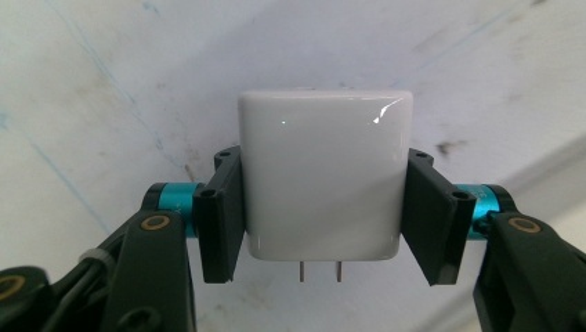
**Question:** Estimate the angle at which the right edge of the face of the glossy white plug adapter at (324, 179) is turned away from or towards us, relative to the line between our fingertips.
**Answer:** Towards by 1°.

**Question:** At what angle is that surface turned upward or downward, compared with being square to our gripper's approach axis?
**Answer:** Up by 3°.

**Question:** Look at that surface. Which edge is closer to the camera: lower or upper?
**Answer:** Upper.

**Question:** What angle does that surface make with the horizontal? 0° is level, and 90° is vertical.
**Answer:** 4°.

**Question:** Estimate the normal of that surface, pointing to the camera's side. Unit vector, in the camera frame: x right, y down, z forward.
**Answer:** [-0.02, 0.25, -0.97]

